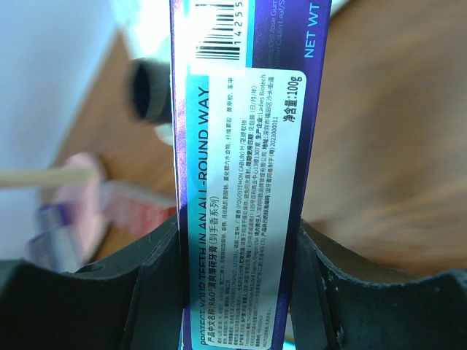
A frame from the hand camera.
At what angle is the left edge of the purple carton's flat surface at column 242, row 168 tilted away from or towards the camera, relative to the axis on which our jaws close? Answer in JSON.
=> {"direction": "none", "degrees": 0}
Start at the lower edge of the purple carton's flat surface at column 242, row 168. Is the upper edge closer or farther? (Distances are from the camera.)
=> closer
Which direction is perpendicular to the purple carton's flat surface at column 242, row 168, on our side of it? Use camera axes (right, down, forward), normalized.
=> x=-0.02, y=0.33, z=-0.94
